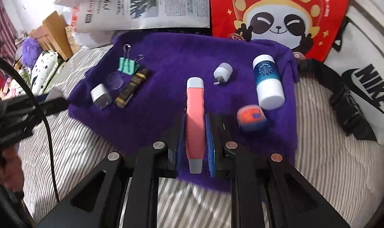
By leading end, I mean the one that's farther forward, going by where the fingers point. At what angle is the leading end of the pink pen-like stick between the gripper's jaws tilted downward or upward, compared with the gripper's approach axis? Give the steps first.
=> Ends: upper <194, 77>; lower <195, 173>
Axis, lower to upper (right, down, forward): (0.00, -0.93, 0.37)
Fingers: (0.02, -0.47, 0.88)
Result: 40 degrees upward
